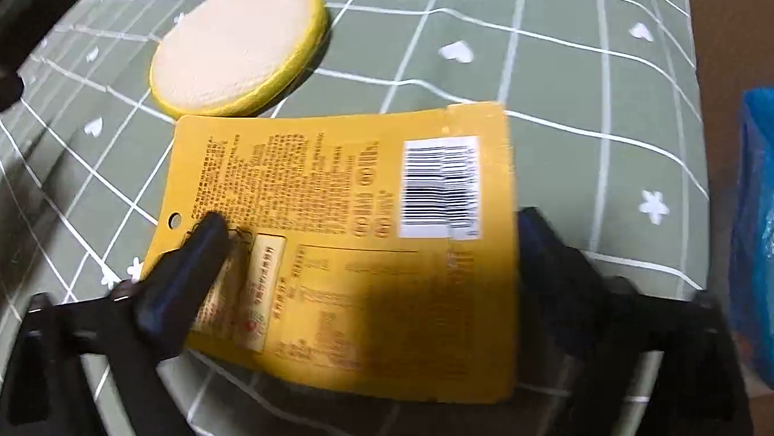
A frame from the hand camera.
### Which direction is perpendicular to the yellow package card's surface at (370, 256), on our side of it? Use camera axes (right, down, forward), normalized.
x=-0.15, y=-0.28, z=-0.95

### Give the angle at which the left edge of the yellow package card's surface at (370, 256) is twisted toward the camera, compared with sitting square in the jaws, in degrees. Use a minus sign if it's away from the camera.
-12

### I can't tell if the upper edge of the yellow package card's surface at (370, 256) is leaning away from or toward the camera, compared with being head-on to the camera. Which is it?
away

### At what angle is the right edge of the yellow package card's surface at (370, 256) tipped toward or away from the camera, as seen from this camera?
11° toward

